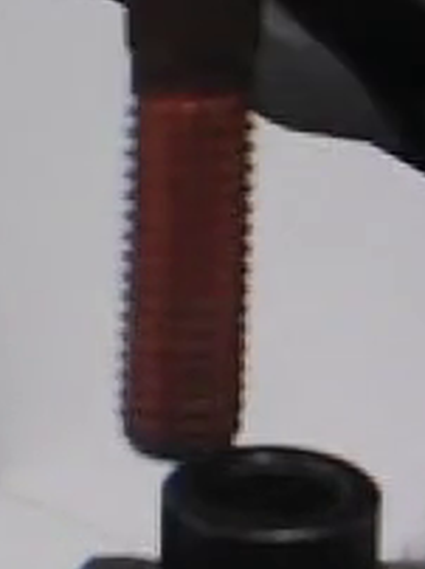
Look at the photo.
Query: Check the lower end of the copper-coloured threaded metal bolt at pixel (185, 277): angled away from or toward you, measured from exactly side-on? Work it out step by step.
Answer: Ends: lower (180, 460); upper (190, 94)
Axis, upper to lower (right, down, forward): (-0.03, 0.98, 0.21)
Result: Away from me.
